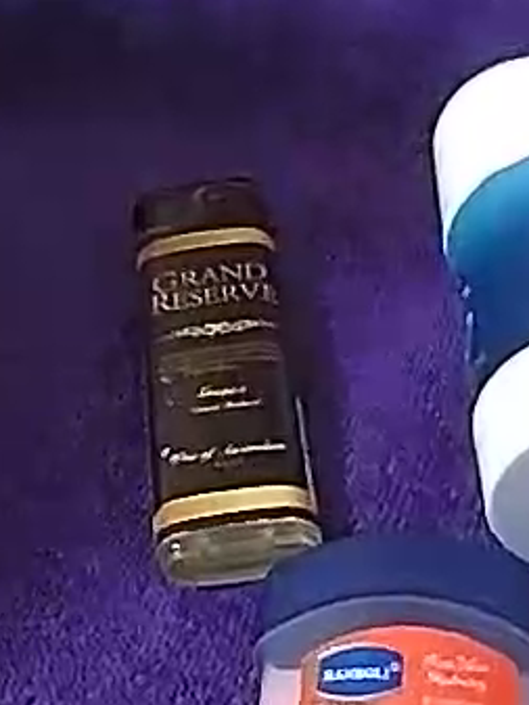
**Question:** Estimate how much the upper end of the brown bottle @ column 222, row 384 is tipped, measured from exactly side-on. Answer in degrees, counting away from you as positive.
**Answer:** 45

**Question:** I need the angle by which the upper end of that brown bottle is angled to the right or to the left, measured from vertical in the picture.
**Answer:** To the left by 5 degrees.

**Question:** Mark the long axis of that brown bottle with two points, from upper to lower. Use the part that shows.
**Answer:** column 204, row 182 and column 240, row 587

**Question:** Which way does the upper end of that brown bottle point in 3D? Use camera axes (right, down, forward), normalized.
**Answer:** (-0.08, -0.71, 0.70)

